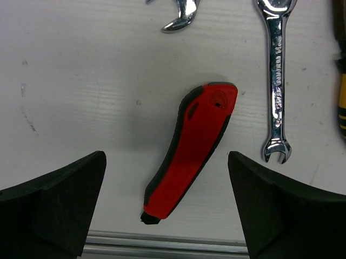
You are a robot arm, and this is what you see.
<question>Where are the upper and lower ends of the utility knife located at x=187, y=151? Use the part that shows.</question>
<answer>x=226, y=80 and x=147, y=225</answer>
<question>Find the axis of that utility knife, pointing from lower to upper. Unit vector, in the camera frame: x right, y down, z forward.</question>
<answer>(0.41, -0.84, -0.36)</answer>
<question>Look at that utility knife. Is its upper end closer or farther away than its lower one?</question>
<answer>Closer</answer>
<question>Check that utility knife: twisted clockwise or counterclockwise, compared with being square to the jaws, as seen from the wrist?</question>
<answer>CW</answer>
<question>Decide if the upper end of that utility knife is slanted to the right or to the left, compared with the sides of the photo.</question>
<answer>Right</answer>
